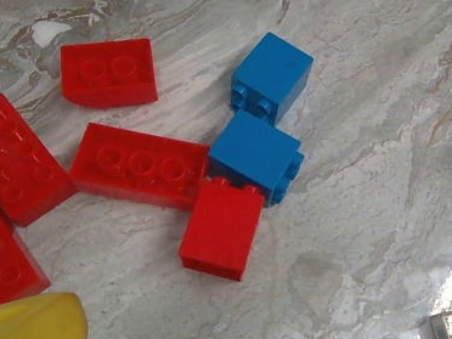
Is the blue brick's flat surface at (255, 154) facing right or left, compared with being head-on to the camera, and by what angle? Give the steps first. Normal (right, down, forward): x=0.01, y=-0.35, z=-0.94
Result: 4° right
